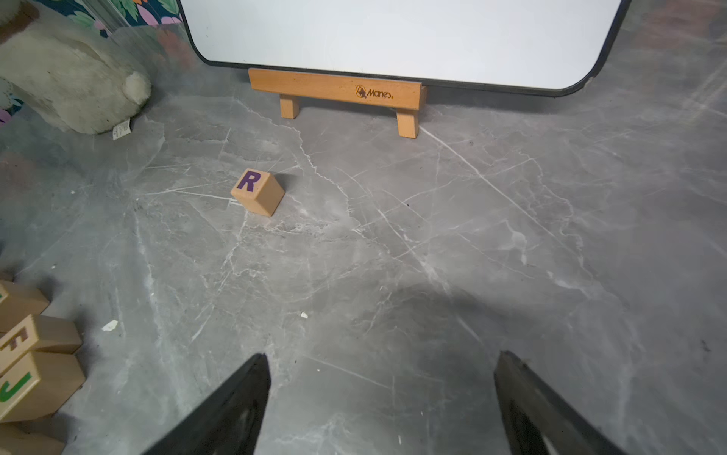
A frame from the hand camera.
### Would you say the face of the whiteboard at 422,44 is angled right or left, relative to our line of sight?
left

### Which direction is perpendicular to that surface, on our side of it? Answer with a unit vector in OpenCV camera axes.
[-0.39, 0.59, -0.71]

